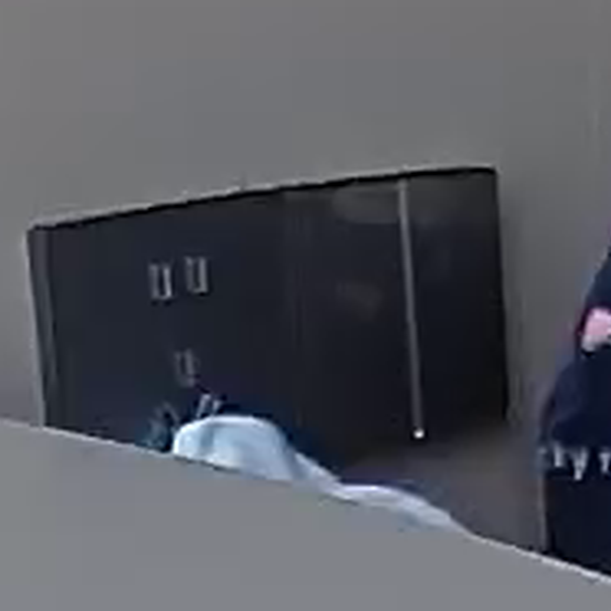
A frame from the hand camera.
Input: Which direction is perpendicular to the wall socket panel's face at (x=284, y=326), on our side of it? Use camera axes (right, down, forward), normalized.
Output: (0.69, 0.08, -0.72)
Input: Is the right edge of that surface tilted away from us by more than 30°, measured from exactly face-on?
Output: yep
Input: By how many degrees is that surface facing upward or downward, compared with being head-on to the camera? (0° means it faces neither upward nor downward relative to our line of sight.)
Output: down by 7°
